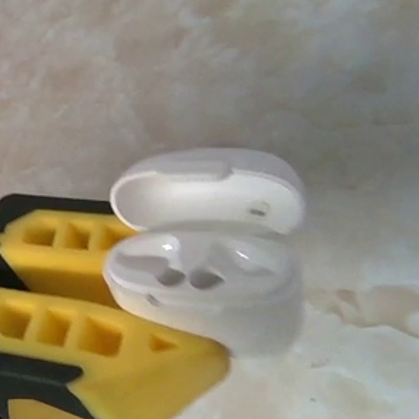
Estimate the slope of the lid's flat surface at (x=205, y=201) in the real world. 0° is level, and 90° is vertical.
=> 64°
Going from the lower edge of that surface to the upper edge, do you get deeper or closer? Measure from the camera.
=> closer
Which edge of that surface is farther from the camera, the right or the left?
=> left
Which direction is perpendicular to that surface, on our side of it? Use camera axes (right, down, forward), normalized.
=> [-0.16, 0.66, -0.74]
